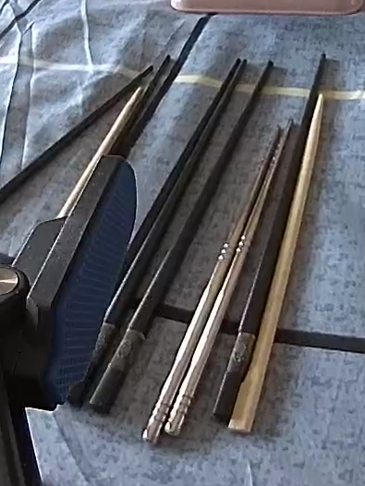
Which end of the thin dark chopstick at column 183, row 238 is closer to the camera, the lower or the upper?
the lower end
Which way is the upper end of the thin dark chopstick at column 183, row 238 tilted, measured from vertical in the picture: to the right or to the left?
to the right
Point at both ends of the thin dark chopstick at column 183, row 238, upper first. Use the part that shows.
column 271, row 62 and column 94, row 410
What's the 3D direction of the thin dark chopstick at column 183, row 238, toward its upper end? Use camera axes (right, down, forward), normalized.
x=0.39, y=-0.77, z=0.50
